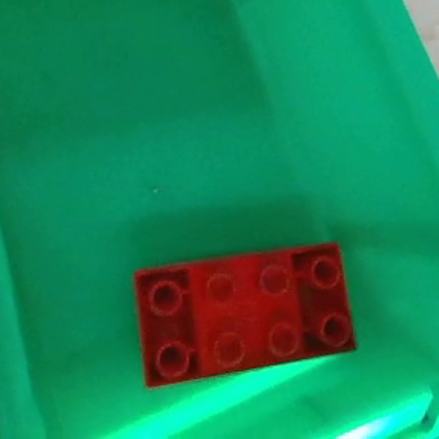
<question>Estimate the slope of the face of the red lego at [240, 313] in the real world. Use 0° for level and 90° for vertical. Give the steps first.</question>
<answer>Normal (right, down, forward): x=0.21, y=-0.08, z=-0.98
Up: x=0.23, y=-0.02, z=-0.97
Result: 4°.</answer>
